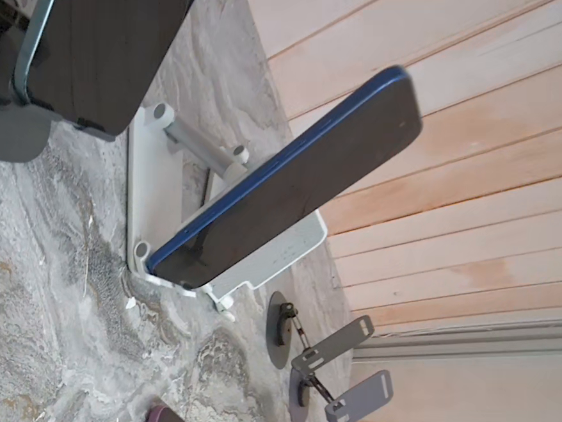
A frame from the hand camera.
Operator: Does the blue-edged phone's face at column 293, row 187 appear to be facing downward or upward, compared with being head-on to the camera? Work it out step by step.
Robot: Normal (right, down, forward): (0.45, 0.78, -0.43)
Result: Downward.
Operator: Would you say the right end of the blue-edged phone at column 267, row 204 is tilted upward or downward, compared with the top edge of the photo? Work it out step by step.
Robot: Ends: right column 419, row 92; left column 159, row 284
Result: Upward.
